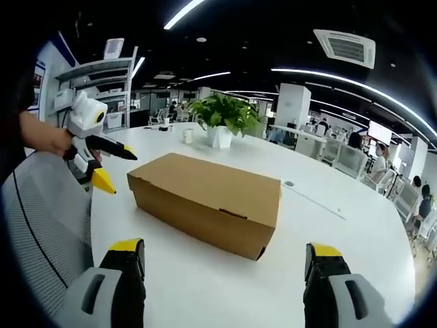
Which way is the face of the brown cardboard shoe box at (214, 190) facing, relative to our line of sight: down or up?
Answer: up
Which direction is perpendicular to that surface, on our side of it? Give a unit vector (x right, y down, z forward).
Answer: (0.09, -0.92, -0.37)
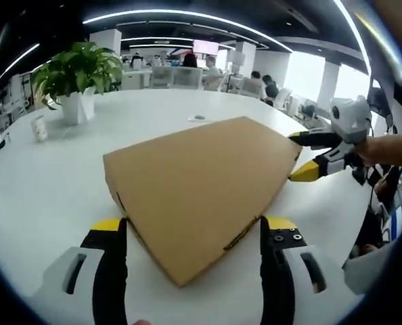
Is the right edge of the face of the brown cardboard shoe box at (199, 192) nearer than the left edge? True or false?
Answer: false
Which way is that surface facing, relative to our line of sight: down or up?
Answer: up
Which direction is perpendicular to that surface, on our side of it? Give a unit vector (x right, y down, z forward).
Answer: (0.14, -0.77, -0.63)
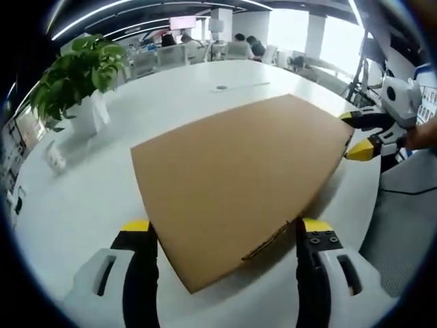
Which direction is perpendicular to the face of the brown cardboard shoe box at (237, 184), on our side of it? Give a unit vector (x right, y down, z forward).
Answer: (-0.03, -0.66, -0.75)
